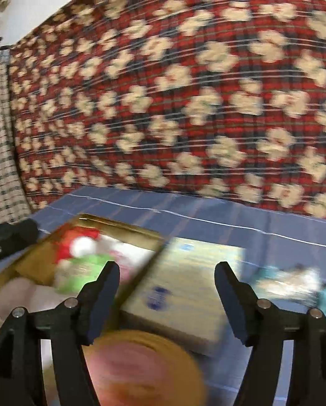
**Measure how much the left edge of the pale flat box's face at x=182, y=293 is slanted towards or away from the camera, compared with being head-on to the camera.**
Away from the camera by 5°.

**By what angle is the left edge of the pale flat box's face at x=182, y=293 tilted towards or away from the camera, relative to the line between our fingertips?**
Away from the camera by 8°.

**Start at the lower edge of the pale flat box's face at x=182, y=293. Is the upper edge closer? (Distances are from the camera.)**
No.

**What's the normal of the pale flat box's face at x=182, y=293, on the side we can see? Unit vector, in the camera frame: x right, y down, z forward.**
x=-0.14, y=-0.88, z=-0.44

